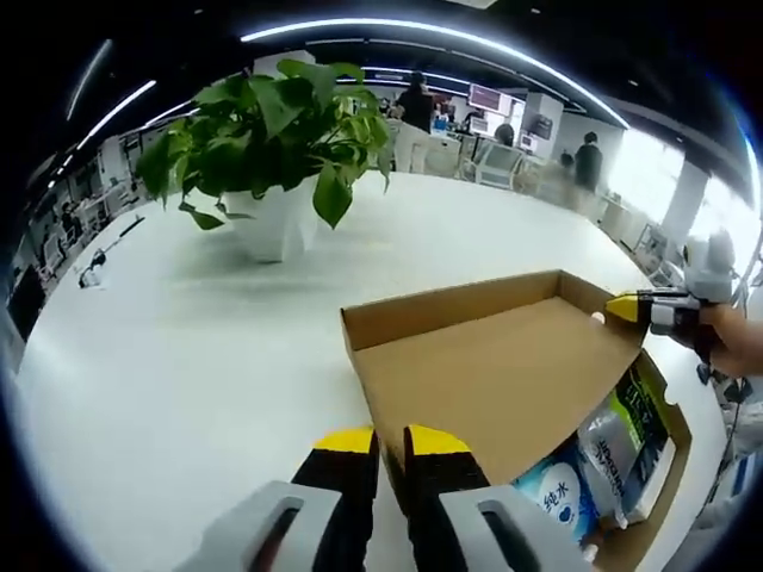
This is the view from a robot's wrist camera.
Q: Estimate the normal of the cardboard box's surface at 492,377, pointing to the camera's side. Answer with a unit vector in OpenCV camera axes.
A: [-0.05, -0.91, -0.42]
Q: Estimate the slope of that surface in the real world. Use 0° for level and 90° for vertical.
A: 17 deg
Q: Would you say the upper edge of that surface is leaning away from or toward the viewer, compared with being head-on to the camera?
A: away
